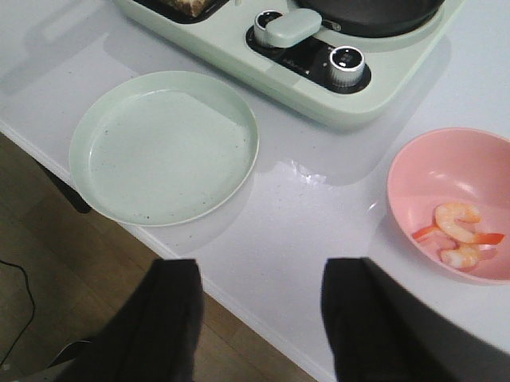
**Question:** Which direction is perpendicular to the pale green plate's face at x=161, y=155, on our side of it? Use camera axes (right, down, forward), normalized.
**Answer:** x=-0.03, y=-0.48, z=-0.88

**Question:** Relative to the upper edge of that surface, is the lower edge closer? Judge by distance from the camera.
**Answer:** yes

